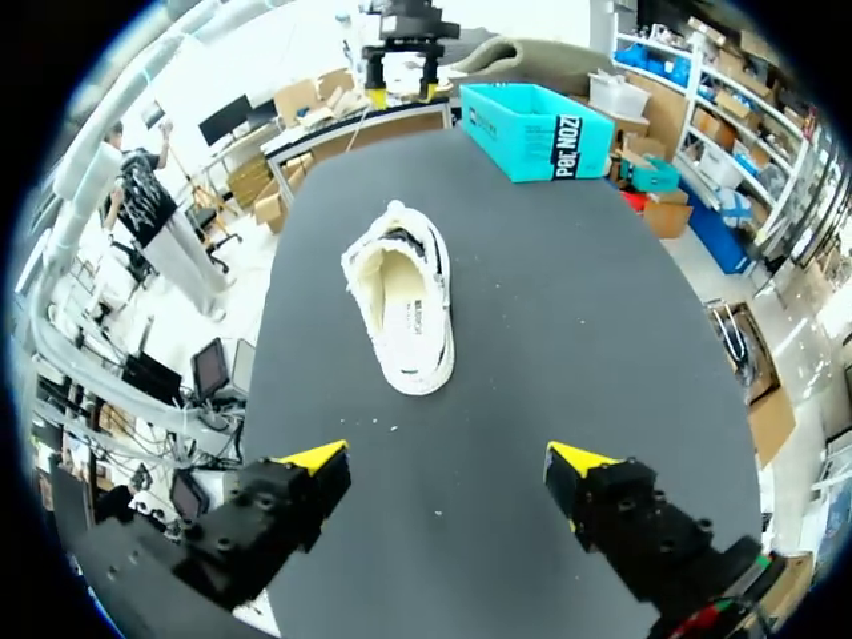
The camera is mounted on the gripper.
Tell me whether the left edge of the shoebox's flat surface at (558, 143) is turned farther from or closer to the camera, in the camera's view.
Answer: Closer.
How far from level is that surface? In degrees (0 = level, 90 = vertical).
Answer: 90°.
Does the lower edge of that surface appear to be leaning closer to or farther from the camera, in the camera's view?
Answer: Farther.
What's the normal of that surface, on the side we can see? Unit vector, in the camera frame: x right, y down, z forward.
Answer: [0.19, 0.81, -0.55]
